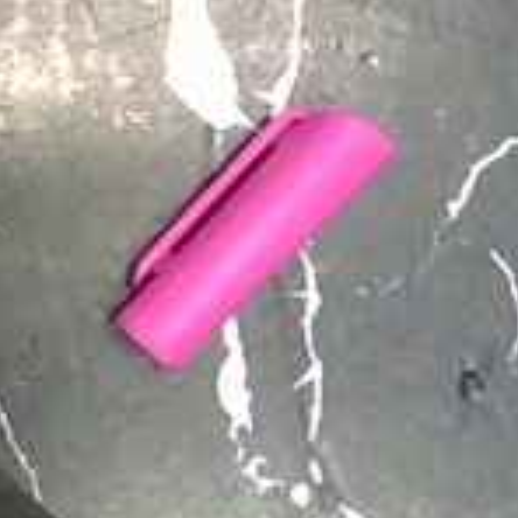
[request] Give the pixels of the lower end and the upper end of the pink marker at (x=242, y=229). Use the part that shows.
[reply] (x=137, y=341) and (x=354, y=110)
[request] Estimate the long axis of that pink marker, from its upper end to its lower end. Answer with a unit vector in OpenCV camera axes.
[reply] [-0.66, 0.74, -0.12]
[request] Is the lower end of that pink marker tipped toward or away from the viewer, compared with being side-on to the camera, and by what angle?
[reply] 8 deg toward
